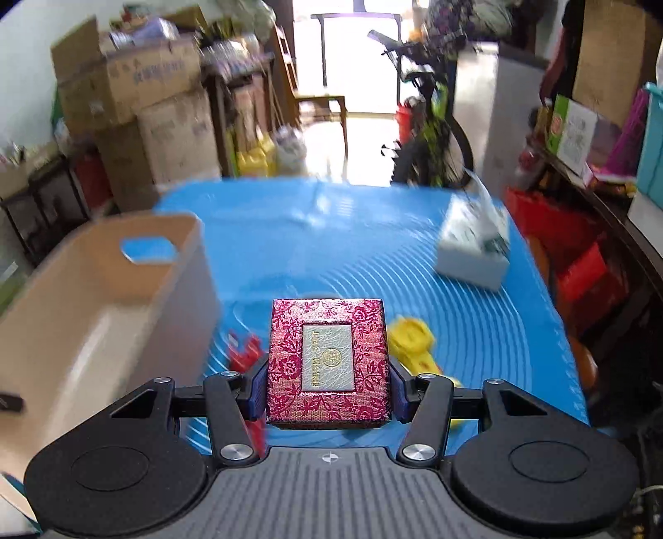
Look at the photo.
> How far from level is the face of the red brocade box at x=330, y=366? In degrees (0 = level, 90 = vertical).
17°
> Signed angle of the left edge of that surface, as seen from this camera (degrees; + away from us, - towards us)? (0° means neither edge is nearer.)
1
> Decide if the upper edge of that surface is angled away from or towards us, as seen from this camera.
away
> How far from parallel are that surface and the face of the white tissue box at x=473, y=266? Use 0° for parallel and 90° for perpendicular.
72°
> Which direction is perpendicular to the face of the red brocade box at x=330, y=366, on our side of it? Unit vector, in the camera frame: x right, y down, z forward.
(-0.02, -0.56, -0.83)
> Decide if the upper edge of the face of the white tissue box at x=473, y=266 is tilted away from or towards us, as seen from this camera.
towards
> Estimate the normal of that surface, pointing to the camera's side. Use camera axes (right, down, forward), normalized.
(-0.46, 0.53, -0.72)
